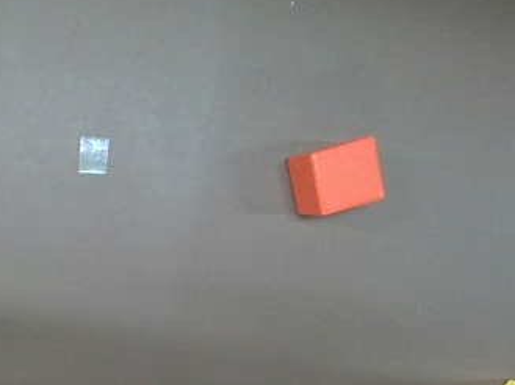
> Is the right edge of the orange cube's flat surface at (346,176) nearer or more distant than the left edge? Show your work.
Normal (right, down, forward): [0.33, 0.04, -0.94]
Result: More distant
